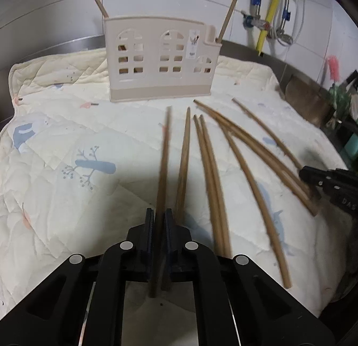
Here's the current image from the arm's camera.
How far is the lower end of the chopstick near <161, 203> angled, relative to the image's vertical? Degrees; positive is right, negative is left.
-5
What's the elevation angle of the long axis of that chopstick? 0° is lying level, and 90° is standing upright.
0 degrees
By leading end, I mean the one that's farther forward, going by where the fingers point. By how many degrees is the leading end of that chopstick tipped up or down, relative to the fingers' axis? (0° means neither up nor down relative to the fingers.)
Up by 36 degrees
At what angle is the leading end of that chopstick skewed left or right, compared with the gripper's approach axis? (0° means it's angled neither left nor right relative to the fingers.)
Right by 6 degrees
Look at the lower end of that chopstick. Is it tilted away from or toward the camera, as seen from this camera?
Toward the camera
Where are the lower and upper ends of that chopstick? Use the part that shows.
<152, 297> and <168, 106>
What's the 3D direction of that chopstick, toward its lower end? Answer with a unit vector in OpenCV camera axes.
[0.00, 0.79, -0.62]
